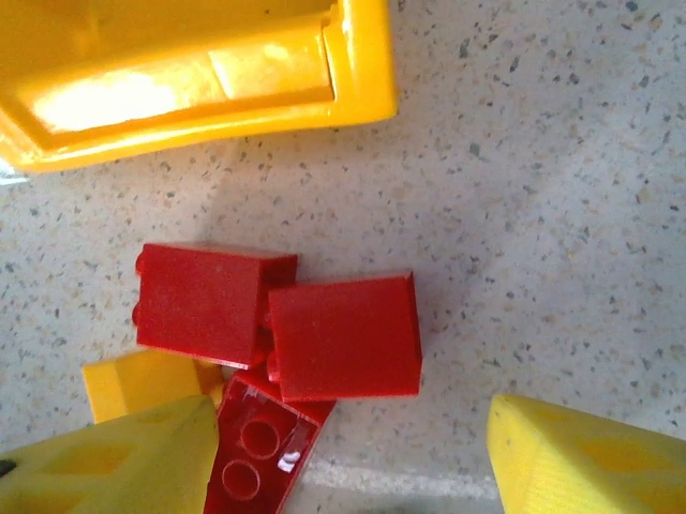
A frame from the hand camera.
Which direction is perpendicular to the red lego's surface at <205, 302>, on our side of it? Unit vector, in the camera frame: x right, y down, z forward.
x=-0.21, y=0.04, z=-0.98
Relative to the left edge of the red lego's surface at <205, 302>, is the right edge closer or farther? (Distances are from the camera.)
Closer.
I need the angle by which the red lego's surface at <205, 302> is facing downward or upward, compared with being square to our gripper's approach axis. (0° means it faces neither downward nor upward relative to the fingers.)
Upward by 23 deg.
